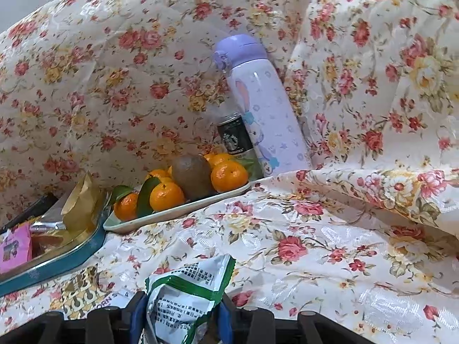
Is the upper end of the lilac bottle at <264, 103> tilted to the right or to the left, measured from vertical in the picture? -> Left
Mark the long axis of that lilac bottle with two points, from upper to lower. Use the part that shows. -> <231, 35> and <291, 174>
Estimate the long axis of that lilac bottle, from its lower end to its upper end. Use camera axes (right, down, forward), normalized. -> (-0.35, -0.94, -0.05)
